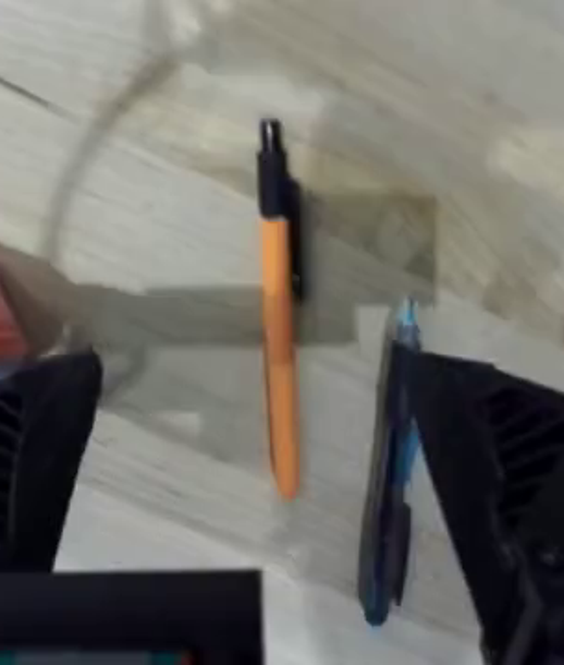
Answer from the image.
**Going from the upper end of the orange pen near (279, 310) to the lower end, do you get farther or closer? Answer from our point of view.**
Farther.

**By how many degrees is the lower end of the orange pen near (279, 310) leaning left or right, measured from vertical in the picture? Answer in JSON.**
{"direction": "right", "degrees": 1}

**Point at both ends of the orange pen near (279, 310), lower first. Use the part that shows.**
(284, 498) and (275, 120)

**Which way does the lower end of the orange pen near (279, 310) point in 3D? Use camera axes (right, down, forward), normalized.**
(0.02, 0.94, 0.33)

